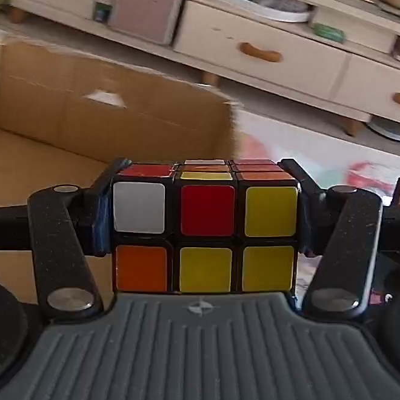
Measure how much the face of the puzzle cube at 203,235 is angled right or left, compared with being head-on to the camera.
1° left.
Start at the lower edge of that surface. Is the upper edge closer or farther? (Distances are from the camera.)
Closer.
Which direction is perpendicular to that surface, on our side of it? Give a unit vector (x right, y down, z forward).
x=-0.03, y=0.32, z=-0.95
